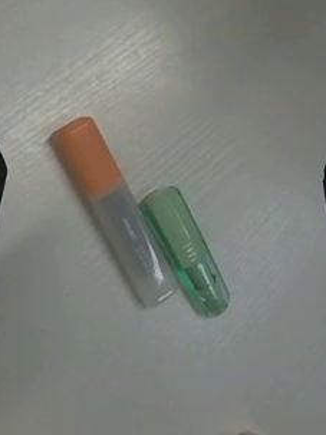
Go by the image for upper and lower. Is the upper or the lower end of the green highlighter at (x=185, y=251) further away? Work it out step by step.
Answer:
Ends: upper (x=155, y=191); lower (x=218, y=314)
Axis, lower to upper (right, down, forward): [-0.45, -0.85, -0.28]
Result: Lower.
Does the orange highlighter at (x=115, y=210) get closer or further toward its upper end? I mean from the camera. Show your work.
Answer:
Ends: upper (x=71, y=122); lower (x=161, y=302)
Axis, lower to upper (right, down, forward): [-0.43, -0.86, -0.29]
Result: Closer.
